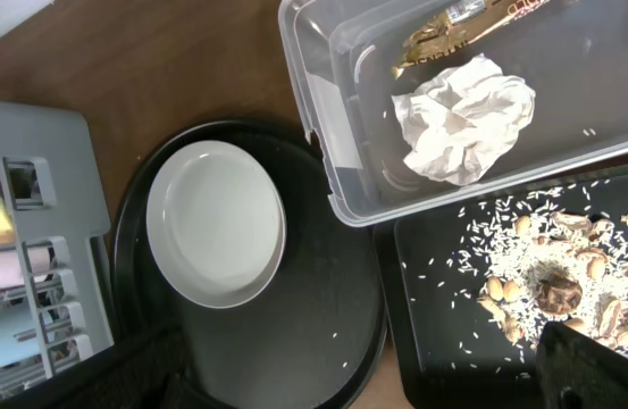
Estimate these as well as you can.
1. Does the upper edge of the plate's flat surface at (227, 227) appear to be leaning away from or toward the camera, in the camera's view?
Toward
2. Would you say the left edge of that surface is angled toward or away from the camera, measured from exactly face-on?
Away
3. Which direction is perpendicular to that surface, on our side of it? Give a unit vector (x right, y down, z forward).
(-0.42, 0.07, -0.91)
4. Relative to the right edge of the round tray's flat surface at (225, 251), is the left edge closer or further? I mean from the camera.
Further
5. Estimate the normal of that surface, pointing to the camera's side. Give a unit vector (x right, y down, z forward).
(-0.43, 0.07, -0.90)
